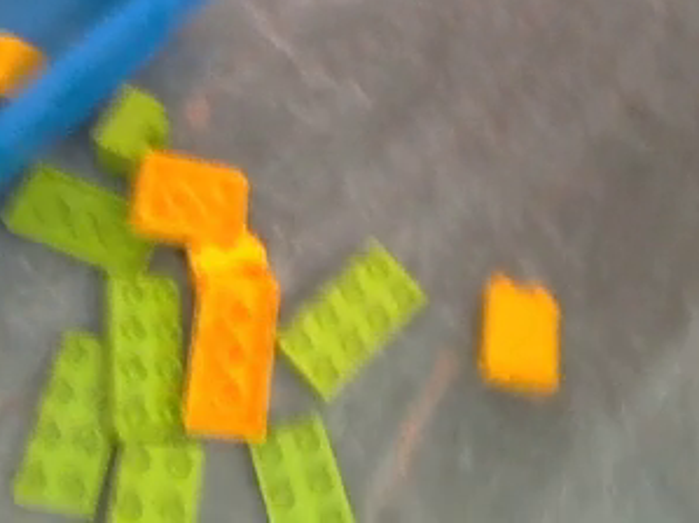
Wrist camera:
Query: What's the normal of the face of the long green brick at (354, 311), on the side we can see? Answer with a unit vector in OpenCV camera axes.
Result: (0.15, -0.34, -0.93)
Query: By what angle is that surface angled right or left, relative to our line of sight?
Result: Right by 9 degrees
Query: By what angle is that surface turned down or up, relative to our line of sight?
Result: Up by 17 degrees
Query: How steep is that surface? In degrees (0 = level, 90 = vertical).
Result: 1 degree
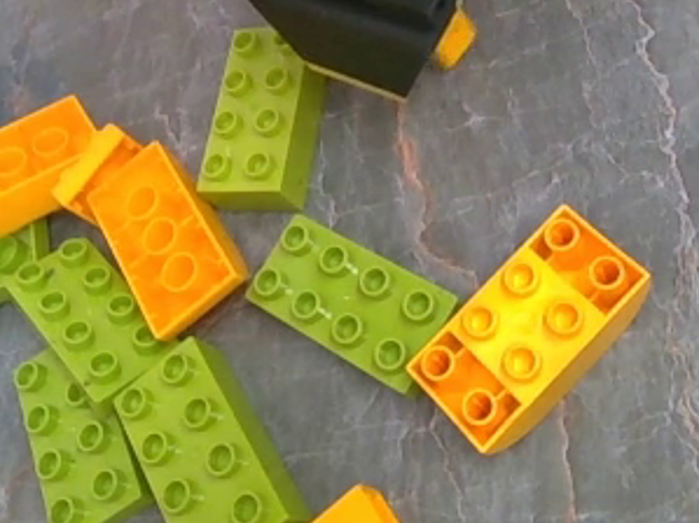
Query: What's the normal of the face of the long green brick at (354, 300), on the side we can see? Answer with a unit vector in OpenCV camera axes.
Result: (-0.39, -0.32, -0.87)
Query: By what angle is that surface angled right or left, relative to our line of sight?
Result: Left by 23 degrees
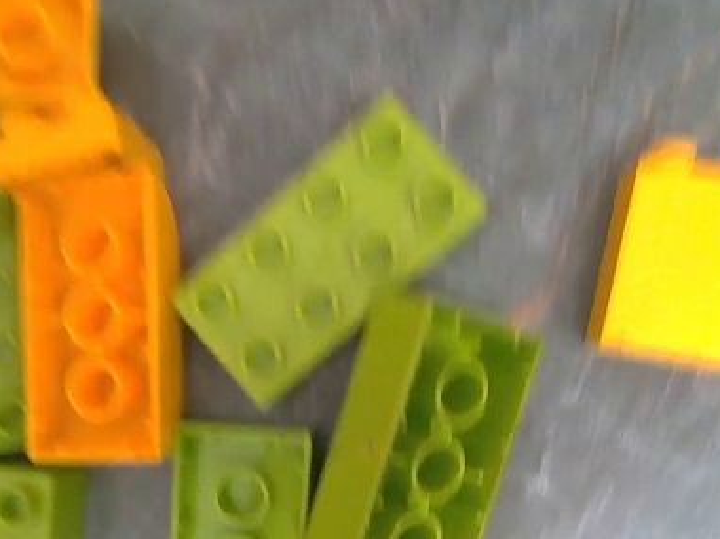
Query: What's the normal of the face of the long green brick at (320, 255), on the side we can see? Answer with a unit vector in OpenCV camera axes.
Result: (-0.06, -0.14, -0.99)
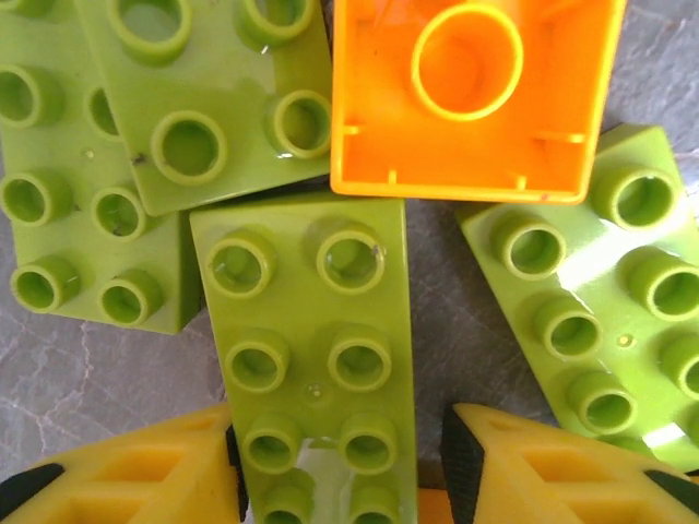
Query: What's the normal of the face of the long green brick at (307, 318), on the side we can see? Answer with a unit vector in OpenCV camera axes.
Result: (-0.04, 0.32, -0.95)
